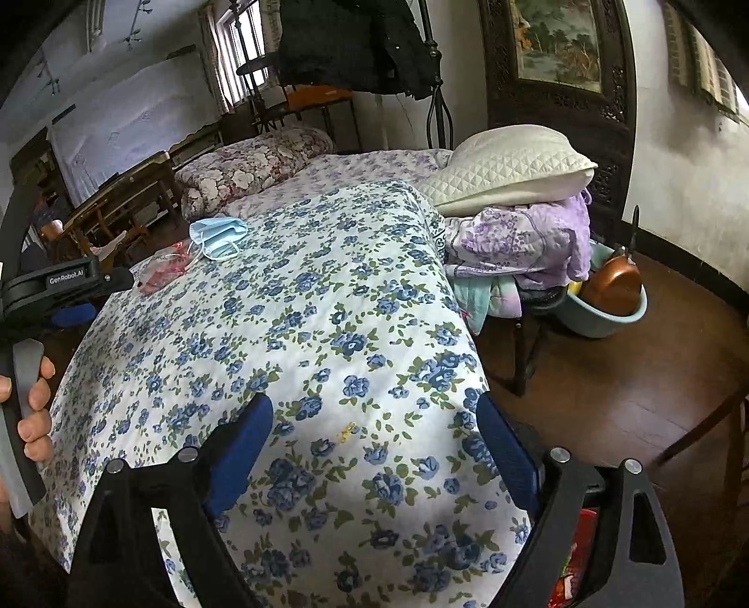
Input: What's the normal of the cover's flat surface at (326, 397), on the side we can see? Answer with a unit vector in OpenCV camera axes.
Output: [-0.17, -0.73, -0.66]
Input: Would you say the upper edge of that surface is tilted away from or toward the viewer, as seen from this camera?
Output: Away.
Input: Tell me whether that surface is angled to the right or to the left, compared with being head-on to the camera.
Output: Left.
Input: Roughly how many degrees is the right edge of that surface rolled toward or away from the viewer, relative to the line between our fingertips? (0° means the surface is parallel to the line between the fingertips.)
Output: Toward by 10 deg.
